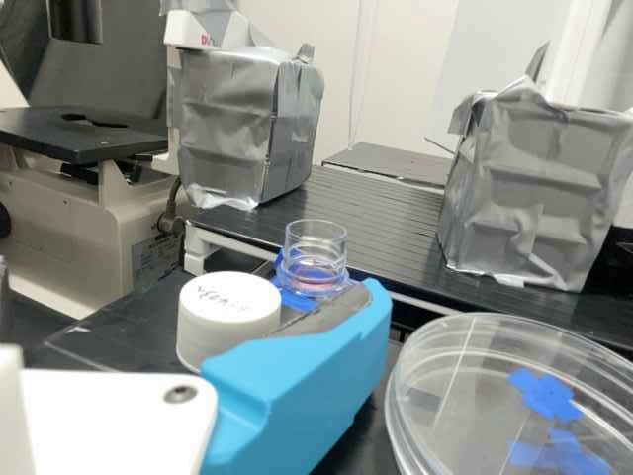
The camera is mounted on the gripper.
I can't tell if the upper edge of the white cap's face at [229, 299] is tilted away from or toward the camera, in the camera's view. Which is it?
away

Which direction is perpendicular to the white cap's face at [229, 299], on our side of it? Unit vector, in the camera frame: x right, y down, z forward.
[0.14, -0.89, -0.43]

